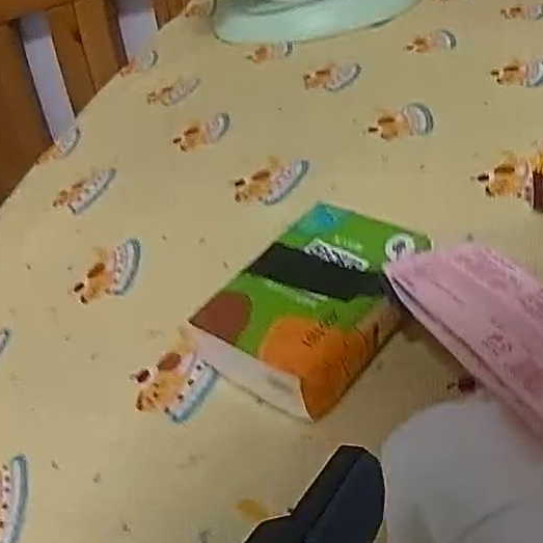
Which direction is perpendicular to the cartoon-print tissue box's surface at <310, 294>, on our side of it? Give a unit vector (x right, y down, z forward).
x=-0.21, y=-0.78, z=-0.59
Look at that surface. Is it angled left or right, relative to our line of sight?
Left.
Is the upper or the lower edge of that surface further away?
The upper edge.
